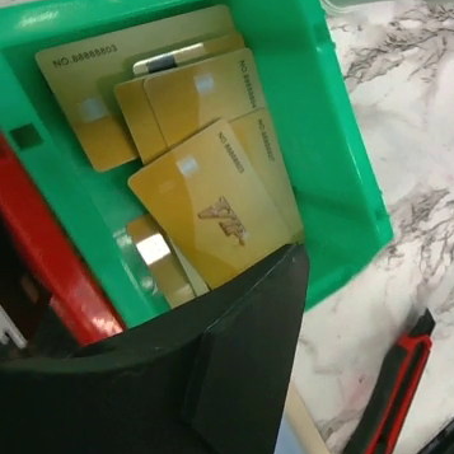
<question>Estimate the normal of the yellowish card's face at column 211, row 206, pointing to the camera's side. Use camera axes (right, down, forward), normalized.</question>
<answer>(0.44, 0.35, -0.83)</answer>
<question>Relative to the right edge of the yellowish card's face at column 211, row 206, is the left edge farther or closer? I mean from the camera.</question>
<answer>Closer.</answer>
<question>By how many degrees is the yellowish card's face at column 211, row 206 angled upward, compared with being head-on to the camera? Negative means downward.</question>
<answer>-21</answer>
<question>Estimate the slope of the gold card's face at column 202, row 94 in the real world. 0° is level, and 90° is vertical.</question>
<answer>8 degrees.</answer>
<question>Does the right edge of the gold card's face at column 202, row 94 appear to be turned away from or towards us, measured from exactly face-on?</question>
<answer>Away.</answer>
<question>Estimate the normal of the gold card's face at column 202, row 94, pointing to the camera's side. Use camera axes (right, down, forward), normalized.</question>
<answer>(0.41, 0.33, -0.85)</answer>
